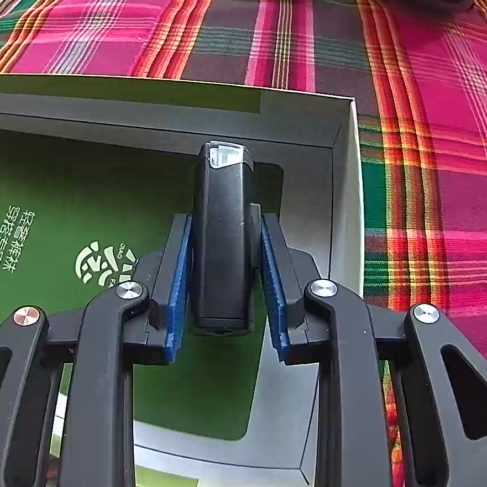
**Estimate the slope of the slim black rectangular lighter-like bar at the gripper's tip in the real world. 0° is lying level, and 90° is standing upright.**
2°.

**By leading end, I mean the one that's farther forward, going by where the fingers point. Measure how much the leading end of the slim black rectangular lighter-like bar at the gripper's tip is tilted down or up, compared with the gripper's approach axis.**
42° up.

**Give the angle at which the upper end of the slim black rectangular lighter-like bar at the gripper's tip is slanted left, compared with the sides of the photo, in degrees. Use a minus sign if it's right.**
-1

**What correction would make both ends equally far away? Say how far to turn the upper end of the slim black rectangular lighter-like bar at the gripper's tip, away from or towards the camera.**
Turn it 18° towards the camera.

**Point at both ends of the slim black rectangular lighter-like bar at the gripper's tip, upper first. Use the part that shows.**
(224, 141) and (221, 335)

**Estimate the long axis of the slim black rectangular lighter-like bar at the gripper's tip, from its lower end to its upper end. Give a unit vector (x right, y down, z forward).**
x=-0.01, y=-0.96, z=0.27

